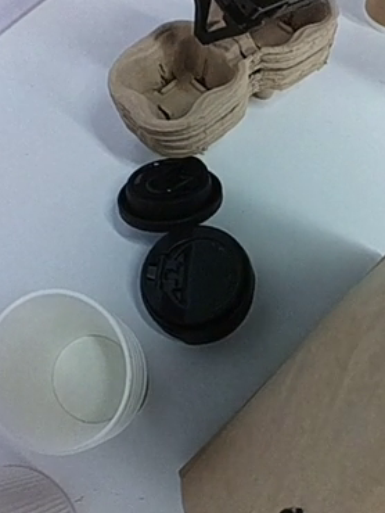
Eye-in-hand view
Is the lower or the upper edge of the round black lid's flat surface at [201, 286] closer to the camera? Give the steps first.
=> Normal (right, down, forward): [-0.12, -0.33, -0.94]
Result: Lower
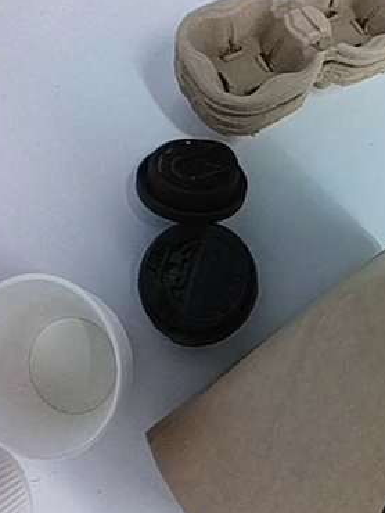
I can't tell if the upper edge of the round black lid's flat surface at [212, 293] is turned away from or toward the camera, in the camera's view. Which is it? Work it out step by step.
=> Normal (right, down, forward): [0.00, -0.24, -0.97]
Result: Away
